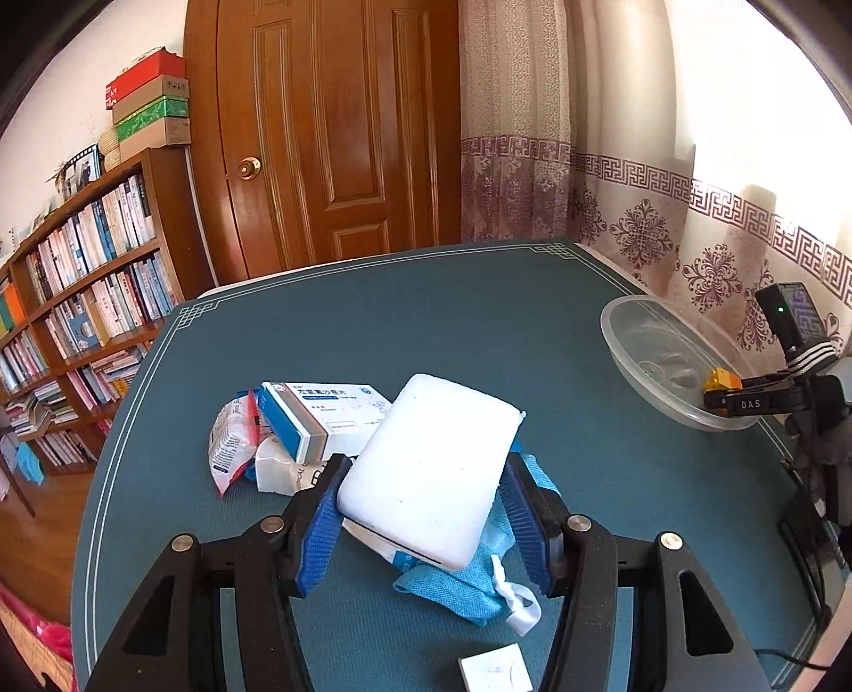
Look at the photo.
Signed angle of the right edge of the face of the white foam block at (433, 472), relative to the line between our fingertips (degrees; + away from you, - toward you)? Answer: 4
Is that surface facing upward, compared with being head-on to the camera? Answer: Yes.
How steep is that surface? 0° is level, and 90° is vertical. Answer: 13°.
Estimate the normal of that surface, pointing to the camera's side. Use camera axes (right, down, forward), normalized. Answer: [0.07, -0.65, -0.75]
